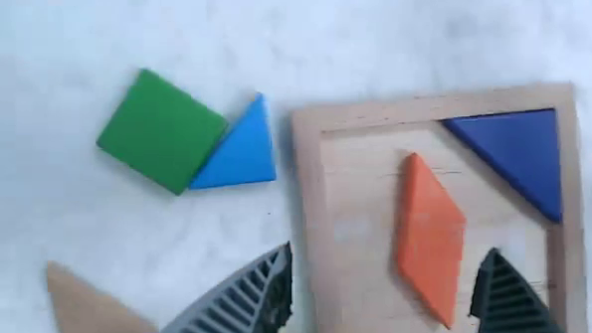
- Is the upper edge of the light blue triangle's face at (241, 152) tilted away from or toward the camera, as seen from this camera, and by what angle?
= 0°.
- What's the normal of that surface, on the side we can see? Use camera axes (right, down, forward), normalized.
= [0.12, 0.02, -0.99]
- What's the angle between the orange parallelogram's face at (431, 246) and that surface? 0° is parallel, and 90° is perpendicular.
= 7°.
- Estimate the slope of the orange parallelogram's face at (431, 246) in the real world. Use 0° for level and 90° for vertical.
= 9°.
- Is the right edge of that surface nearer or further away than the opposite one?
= Further away.
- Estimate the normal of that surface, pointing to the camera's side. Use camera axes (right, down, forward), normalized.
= [0.23, -0.04, -0.97]
